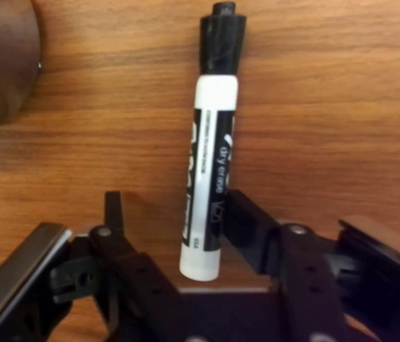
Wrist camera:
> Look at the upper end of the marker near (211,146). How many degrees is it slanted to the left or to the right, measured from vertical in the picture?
5 degrees right
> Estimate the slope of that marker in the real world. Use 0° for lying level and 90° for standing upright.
1 degree
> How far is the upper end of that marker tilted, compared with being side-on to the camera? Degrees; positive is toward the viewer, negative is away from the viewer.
6
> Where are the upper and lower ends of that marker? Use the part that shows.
(225,2) and (198,280)
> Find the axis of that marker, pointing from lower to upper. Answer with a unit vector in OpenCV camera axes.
(0.09, -0.98, -0.15)
